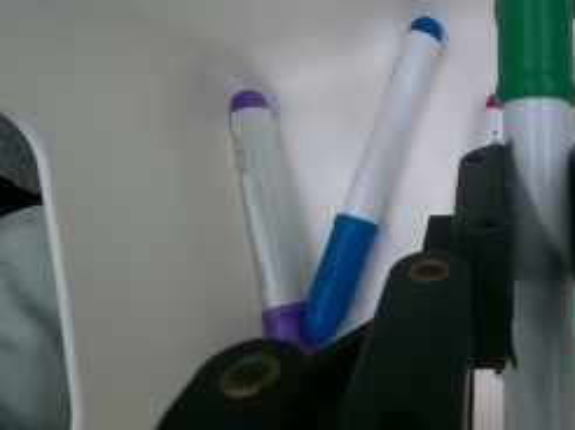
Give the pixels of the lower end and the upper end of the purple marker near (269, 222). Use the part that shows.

(292, 356) and (247, 91)

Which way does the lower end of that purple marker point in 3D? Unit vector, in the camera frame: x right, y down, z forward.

(0.18, 0.97, -0.17)

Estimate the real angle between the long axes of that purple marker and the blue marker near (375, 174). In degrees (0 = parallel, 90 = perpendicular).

32°

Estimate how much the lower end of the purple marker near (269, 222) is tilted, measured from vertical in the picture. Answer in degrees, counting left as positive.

-10

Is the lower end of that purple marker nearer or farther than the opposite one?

Nearer

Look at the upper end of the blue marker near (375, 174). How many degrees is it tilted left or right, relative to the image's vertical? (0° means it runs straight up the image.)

21° right

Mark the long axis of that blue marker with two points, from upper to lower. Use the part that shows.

(433, 19) and (312, 342)

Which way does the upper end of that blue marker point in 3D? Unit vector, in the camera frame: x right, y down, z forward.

(0.35, -0.94, 0.02)

